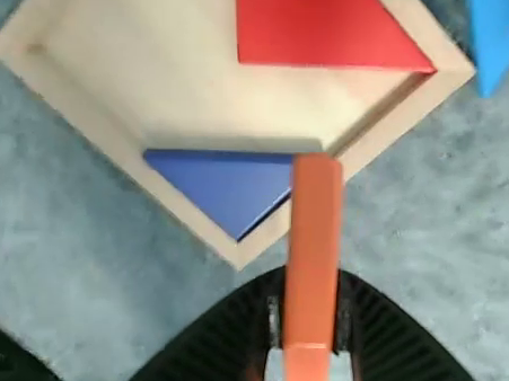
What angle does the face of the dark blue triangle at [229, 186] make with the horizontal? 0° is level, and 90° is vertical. 2 degrees
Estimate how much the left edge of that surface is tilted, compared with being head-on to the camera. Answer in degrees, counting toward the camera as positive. -14
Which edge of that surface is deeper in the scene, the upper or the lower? lower
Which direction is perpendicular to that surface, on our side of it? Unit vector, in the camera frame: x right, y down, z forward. x=-0.18, y=0.37, z=-0.91
